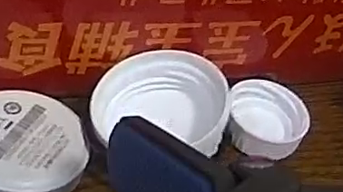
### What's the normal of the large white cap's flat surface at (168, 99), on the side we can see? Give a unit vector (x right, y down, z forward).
[0.09, -0.51, -0.86]

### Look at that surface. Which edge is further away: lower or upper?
the upper edge

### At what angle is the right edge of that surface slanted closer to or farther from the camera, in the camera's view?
6 deg farther from the camera

